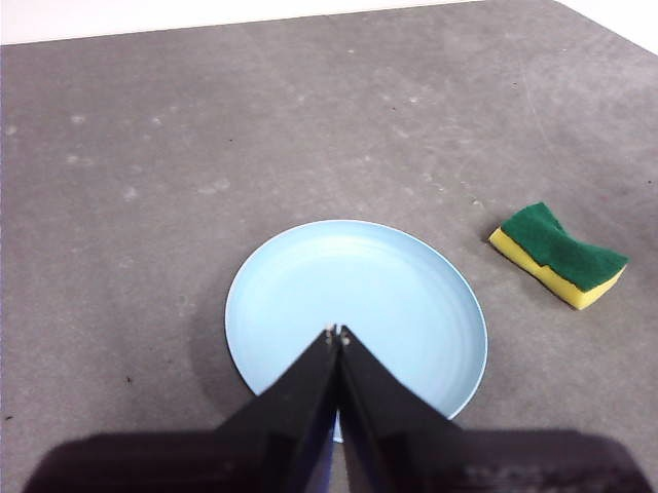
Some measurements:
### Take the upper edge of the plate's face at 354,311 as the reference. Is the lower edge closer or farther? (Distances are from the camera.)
Closer.

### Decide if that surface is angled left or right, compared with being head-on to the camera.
Right.

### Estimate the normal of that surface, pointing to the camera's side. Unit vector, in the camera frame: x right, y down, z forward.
(0.11, -0.68, -0.73)

